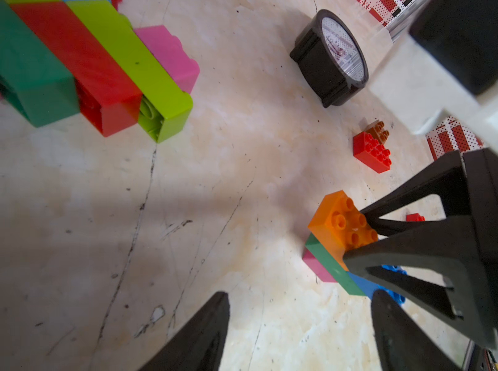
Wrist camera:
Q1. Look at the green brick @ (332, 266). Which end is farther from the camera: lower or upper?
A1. The lower end

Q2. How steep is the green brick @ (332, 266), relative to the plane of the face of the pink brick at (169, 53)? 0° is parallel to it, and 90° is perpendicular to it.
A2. 1 degree

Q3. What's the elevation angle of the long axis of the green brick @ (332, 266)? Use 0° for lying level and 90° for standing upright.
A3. 1 degree

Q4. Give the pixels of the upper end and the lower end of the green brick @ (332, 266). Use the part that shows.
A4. (307, 237) and (361, 299)

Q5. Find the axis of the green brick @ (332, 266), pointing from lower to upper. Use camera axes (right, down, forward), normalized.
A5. [-0.68, -0.73, -0.11]

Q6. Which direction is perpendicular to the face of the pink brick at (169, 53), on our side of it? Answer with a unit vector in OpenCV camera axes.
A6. [0.46, -0.28, -0.84]

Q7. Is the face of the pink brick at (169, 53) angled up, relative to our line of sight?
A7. Yes

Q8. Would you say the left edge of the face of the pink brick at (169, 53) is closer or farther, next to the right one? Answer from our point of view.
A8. Closer

